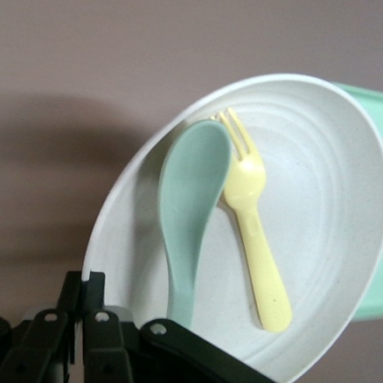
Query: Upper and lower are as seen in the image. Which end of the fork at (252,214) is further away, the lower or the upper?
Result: lower
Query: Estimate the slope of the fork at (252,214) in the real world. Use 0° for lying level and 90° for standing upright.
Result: 3°
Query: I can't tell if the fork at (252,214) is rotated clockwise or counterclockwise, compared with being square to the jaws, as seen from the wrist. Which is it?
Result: counterclockwise
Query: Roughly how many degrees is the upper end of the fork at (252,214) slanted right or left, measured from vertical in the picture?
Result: 10° left
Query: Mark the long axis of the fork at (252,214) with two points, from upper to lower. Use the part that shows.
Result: (232,107) and (273,332)
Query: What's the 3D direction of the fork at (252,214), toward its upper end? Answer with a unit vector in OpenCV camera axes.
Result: [-0.21, -0.89, -0.41]
